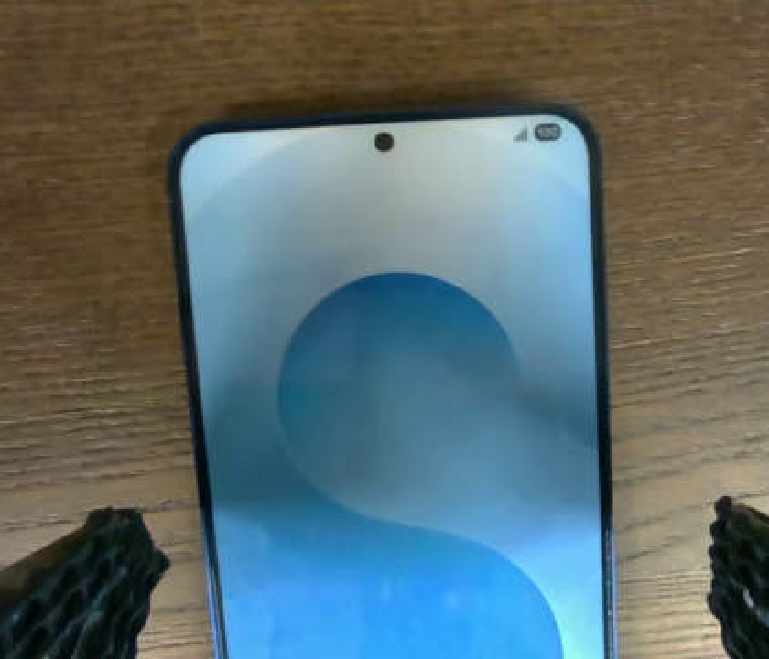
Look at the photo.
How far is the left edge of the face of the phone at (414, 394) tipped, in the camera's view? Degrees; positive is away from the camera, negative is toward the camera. 0
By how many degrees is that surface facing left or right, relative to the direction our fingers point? right by 2°
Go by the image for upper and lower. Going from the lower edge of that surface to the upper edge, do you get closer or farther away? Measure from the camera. closer
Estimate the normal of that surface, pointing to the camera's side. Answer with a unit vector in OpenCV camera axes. (-0.05, 0.09, -0.99)
